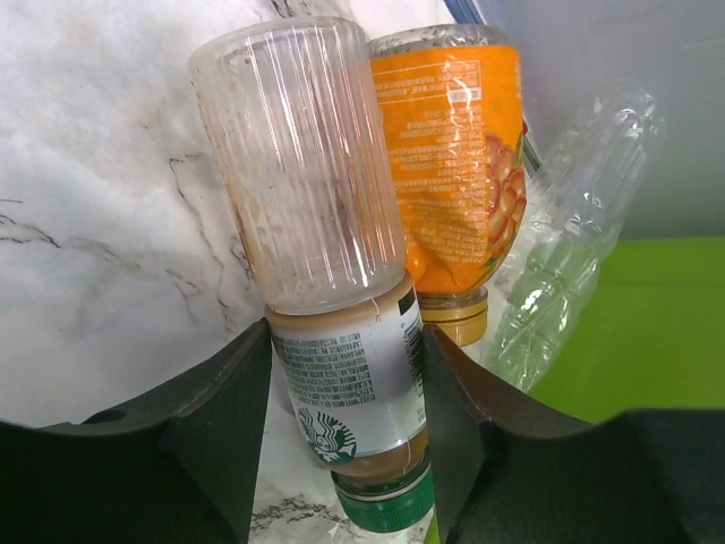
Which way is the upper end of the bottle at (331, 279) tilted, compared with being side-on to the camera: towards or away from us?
towards
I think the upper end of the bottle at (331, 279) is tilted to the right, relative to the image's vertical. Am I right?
no
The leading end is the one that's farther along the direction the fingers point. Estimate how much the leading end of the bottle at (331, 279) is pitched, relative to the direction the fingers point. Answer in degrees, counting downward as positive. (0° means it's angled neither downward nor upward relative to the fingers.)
-60
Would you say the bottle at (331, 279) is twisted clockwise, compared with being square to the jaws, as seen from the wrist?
no
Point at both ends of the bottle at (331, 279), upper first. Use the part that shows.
(270, 22) and (392, 531)
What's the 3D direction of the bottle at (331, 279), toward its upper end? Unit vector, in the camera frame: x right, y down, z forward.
[-0.20, -0.93, -0.32]
